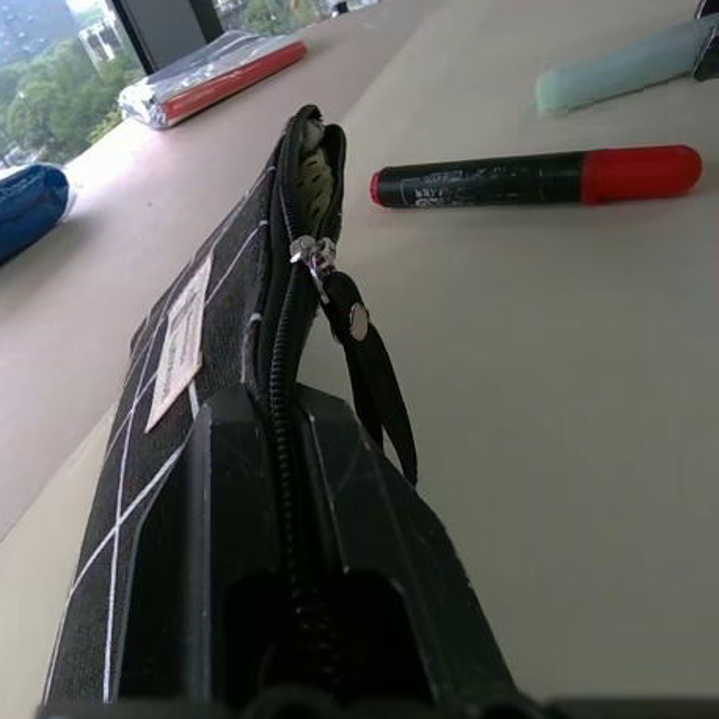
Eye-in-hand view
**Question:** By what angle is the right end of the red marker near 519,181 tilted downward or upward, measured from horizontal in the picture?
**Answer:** Up by 4°.

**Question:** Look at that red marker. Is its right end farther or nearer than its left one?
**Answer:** Nearer.

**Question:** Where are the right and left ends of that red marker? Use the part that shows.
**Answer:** 701,169 and 371,191

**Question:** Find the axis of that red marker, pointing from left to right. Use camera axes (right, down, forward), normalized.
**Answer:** [0.84, 0.13, -0.53]

